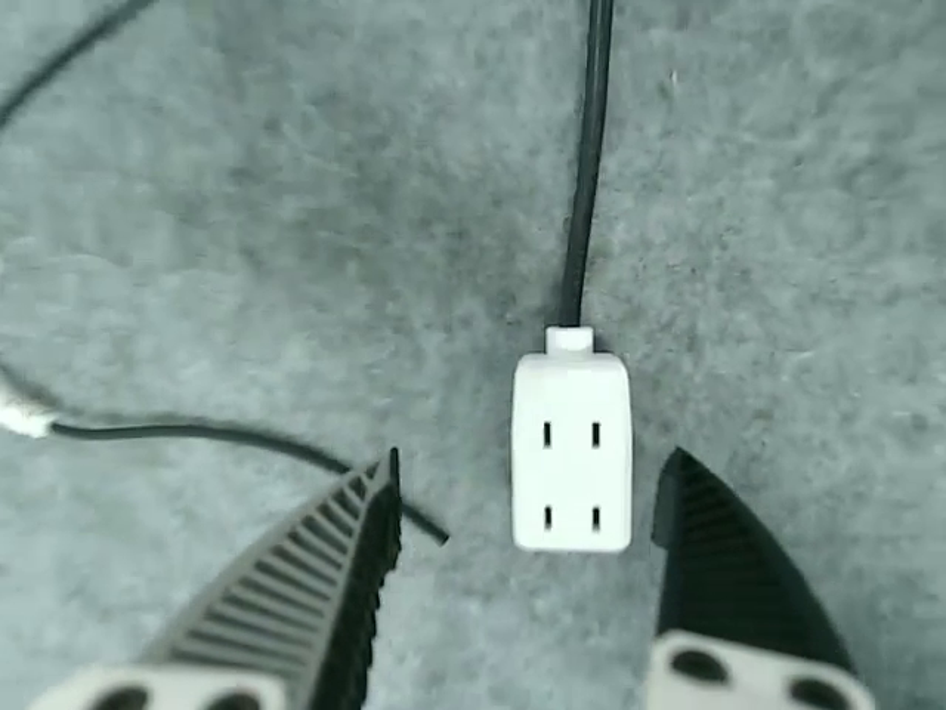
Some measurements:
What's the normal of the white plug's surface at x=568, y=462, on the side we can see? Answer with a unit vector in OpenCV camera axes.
(-0.16, 0.16, -0.97)

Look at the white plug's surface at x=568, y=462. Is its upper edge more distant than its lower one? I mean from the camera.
no

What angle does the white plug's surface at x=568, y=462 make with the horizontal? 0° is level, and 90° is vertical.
11°

